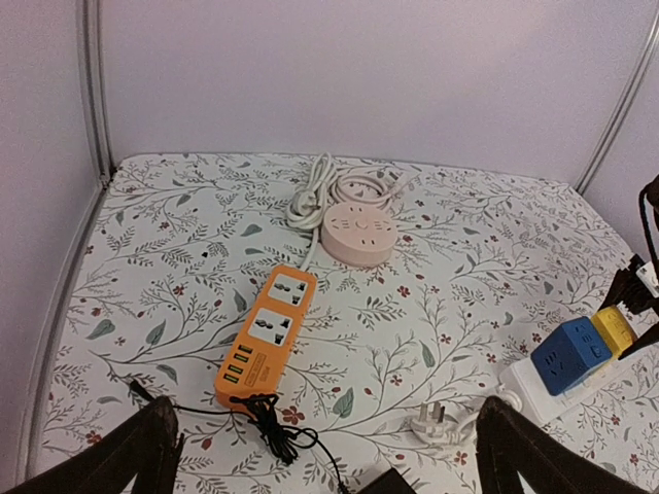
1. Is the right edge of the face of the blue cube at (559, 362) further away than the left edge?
no
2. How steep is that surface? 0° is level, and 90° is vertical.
87 deg
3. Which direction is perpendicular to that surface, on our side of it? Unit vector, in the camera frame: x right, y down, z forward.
(-0.93, 0.01, -0.36)
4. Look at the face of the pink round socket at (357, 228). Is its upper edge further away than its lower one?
yes
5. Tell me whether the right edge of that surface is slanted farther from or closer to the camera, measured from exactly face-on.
farther from the camera
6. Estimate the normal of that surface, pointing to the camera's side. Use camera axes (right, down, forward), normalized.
(0.19, -0.71, -0.68)
